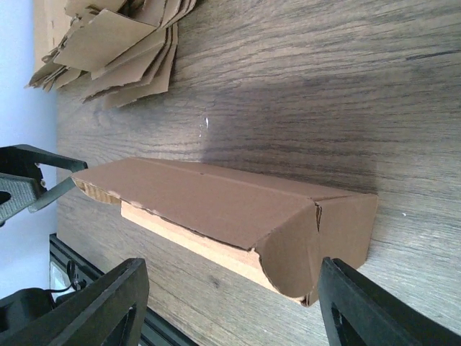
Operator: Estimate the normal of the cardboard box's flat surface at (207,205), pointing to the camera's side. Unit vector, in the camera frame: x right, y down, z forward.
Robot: (-0.10, -0.94, -0.31)
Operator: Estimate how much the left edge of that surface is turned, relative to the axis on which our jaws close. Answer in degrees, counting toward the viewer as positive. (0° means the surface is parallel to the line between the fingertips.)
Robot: -6
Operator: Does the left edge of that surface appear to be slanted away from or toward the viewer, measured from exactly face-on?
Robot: Away from the viewer.
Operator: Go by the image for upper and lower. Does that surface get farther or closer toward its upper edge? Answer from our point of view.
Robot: Farther.
